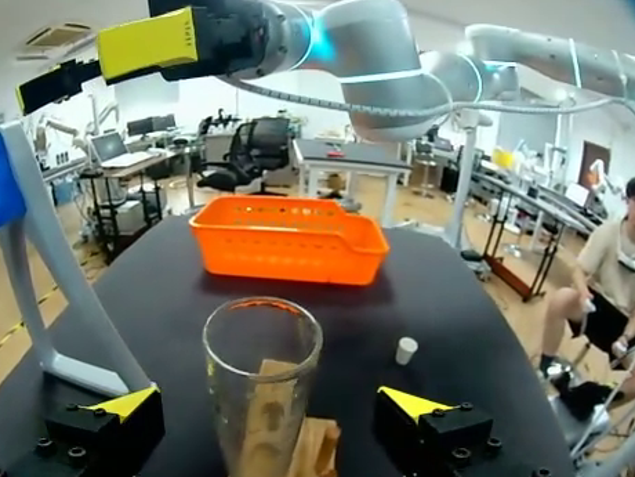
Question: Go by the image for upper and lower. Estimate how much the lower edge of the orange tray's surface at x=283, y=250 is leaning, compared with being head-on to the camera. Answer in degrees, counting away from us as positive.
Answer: 36

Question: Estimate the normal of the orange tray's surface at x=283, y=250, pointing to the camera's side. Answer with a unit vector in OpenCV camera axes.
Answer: x=-0.02, y=0.55, z=-0.84

